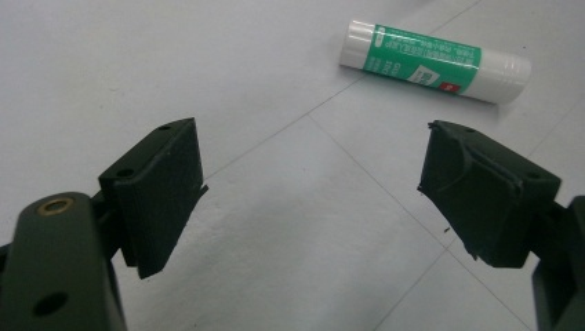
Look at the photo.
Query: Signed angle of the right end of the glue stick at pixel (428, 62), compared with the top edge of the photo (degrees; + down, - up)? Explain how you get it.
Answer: Ends: right (525, 87); left (345, 40)
Result: 14
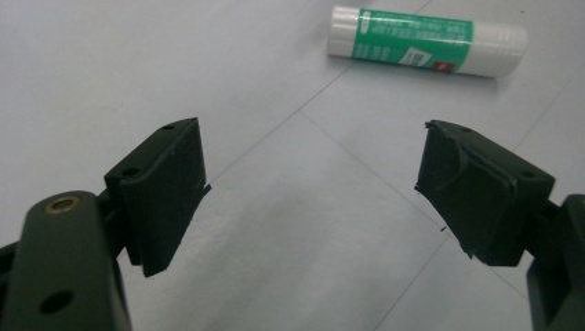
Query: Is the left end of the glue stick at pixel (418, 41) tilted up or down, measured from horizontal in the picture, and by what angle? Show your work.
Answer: Ends: left (330, 31); right (522, 53)
Result: up by 6 deg
